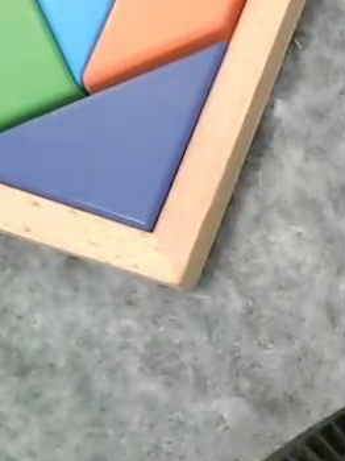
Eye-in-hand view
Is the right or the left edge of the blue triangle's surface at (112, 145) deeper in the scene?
The left edge
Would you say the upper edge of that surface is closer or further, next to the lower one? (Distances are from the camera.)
Further
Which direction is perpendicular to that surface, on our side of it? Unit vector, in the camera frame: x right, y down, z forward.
[-0.32, -0.28, -0.91]
